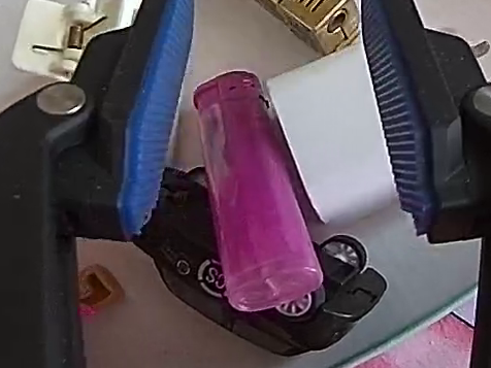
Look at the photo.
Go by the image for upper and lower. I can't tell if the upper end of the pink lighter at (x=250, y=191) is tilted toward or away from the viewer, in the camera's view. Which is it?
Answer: Away from the viewer.
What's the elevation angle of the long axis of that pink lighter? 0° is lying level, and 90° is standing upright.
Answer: 26 degrees.
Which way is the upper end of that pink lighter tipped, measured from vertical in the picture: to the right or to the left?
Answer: To the left.
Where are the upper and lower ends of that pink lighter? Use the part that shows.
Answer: (x=223, y=73) and (x=280, y=306)
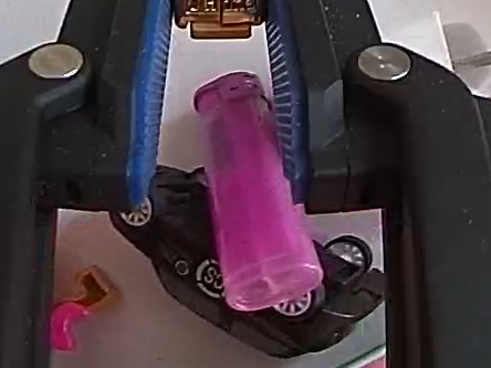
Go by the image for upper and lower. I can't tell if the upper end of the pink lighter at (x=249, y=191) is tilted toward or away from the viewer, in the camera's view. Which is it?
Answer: Away from the viewer.
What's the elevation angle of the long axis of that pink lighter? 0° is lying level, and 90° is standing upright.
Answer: 27 degrees.
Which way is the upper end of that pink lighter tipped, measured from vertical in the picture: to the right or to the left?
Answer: To the left.
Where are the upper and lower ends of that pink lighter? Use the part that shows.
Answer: (x=222, y=75) and (x=278, y=306)
